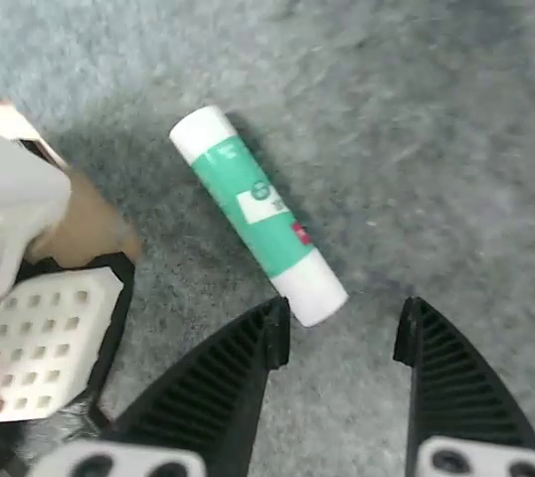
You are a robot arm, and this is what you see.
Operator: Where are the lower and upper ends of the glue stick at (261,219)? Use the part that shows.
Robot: (330,316) and (188,114)
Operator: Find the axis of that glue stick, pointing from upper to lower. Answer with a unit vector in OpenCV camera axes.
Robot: [0.57, 0.82, -0.01]
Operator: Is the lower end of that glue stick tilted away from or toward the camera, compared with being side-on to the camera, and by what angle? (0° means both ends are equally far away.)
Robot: toward by 3°
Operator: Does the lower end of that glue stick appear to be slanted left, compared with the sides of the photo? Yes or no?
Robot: no
